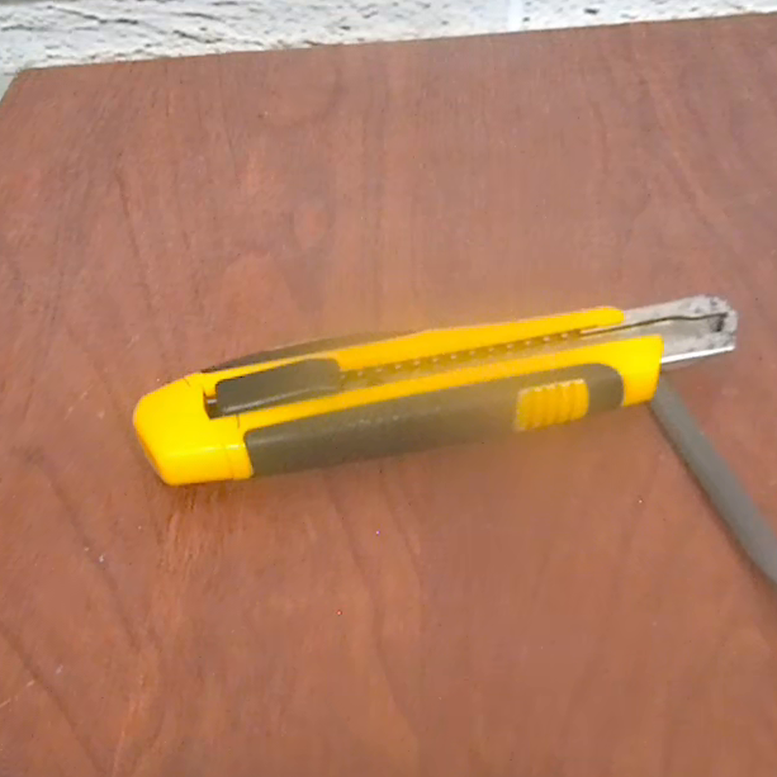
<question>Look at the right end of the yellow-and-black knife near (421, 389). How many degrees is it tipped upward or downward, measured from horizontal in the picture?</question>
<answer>9° up</answer>
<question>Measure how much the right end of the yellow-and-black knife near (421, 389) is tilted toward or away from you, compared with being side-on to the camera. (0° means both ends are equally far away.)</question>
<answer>11° away</answer>
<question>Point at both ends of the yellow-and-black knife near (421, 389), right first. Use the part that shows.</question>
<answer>(737, 338) and (136, 436)</answer>
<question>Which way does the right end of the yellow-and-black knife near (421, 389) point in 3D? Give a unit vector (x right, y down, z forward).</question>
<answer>(0.98, -0.14, 0.13)</answer>
